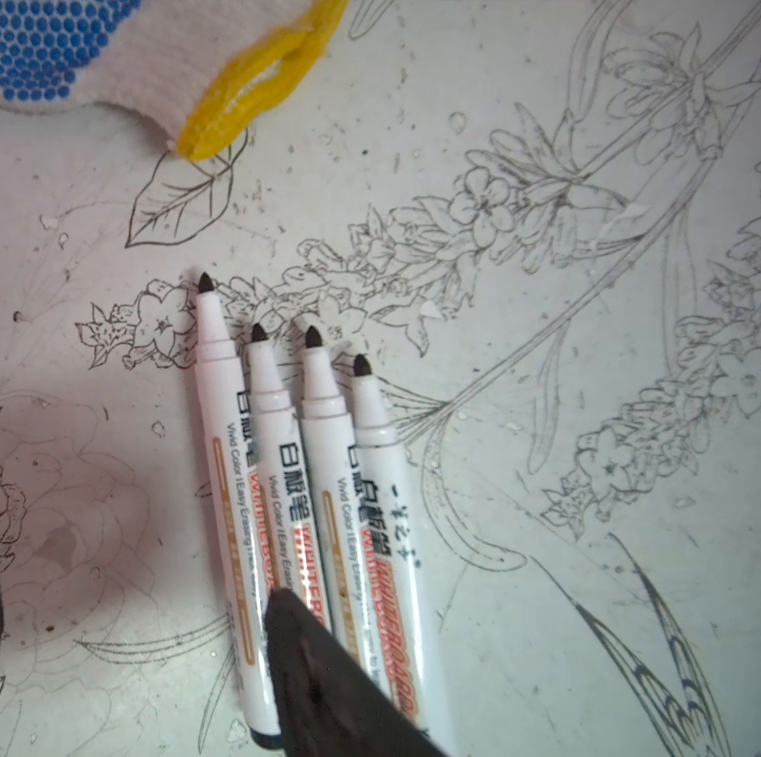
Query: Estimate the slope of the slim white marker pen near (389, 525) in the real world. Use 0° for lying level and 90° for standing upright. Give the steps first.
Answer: Ends: lower (421, 747); upper (364, 354)
Axis, upper to lower (right, down, forward): [0.13, 0.99, 0.03]
Up: [0.51, -0.02, -0.86]
Result: 1°
